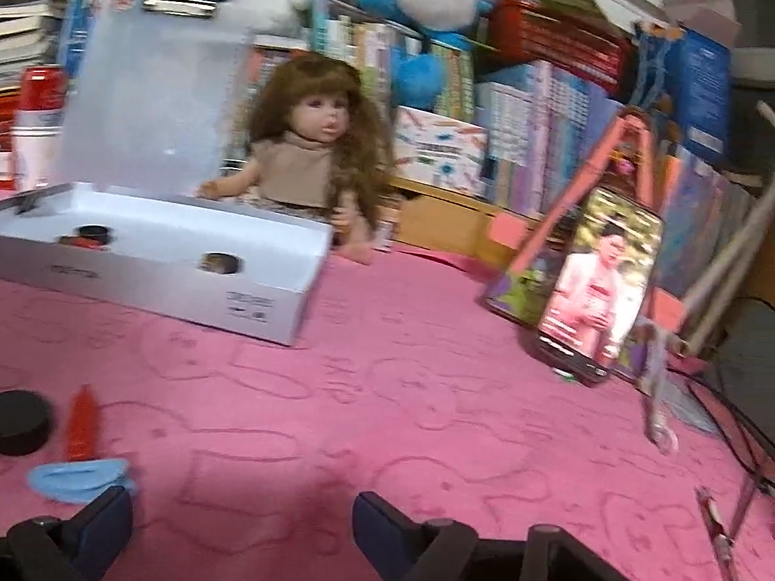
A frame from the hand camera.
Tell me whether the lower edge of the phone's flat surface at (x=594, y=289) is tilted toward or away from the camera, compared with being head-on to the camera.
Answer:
Toward the camera
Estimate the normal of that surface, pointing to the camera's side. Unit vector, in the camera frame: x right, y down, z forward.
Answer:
x=-0.24, y=-0.24, z=-0.94
